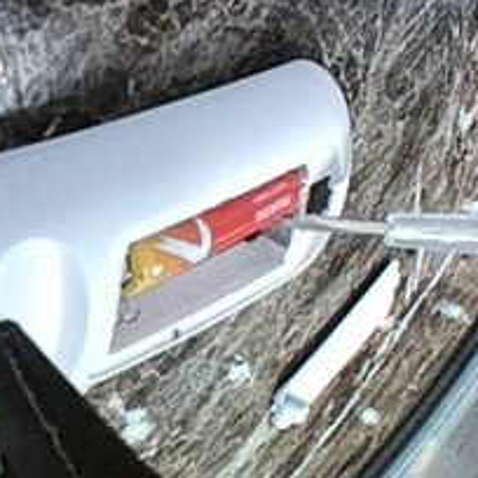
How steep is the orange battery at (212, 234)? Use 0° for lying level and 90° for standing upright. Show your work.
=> Ends: left (116, 277); right (306, 186)
Axis, right to left (right, down, forward): x=-0.66, y=0.30, z=-0.69
Up: x=0.76, y=0.44, z=-0.48
Result: 2°
